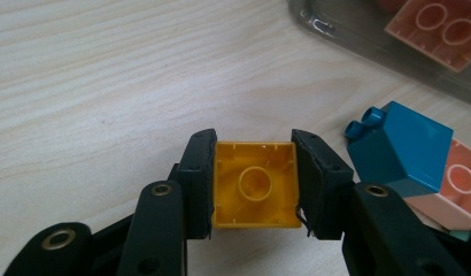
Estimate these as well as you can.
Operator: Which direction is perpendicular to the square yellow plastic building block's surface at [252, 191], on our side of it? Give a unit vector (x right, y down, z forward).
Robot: (0.08, -0.33, -0.94)
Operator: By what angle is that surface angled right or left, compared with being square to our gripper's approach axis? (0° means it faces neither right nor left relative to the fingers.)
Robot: Right by 5°
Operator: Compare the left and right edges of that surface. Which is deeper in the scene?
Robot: The right edge
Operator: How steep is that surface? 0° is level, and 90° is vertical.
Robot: 1°
